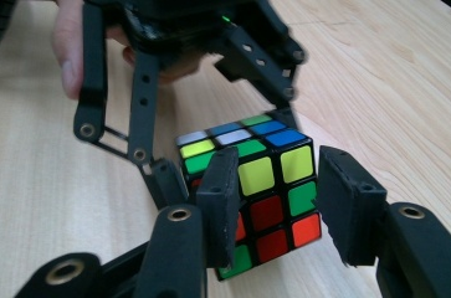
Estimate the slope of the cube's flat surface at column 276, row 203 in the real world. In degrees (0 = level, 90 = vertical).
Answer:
51°
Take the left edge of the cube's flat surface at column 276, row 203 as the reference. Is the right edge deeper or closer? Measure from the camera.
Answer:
Deeper
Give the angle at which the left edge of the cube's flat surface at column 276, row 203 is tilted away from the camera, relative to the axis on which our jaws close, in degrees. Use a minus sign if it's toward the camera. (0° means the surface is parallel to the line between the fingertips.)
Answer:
-20
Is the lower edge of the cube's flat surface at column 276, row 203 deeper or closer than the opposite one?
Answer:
Deeper
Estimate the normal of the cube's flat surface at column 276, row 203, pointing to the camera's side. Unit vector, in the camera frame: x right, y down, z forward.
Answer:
x=0.25, y=0.24, z=-0.94
